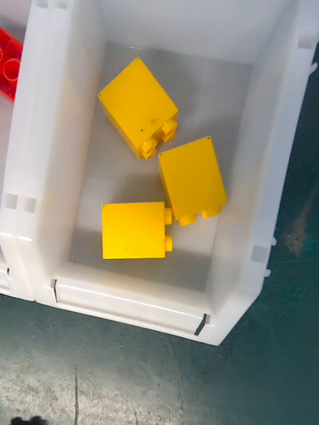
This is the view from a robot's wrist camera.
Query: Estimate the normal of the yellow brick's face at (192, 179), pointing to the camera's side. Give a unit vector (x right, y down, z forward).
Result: x=0.05, y=-0.10, z=-0.99
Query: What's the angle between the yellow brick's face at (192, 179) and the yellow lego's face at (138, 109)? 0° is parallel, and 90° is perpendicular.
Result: 2 degrees
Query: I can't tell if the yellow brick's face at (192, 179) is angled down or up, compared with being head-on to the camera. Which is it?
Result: up
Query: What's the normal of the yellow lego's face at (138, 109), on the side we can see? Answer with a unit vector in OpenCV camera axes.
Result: x=0.03, y=-0.06, z=-1.00
